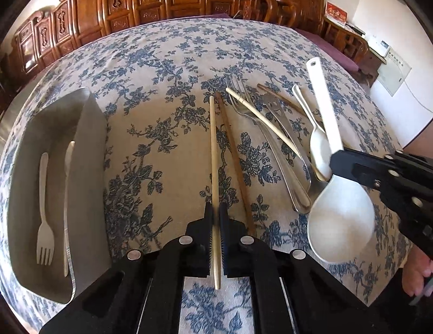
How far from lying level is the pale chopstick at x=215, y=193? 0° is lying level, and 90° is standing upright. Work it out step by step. Ends: upper x=212, y=95; lower x=218, y=289
Axis, lower to upper (right, down, forward): x=-0.03, y=-0.89, z=0.45
Up: x=0.06, y=-0.44, z=-0.89
Result: 1°
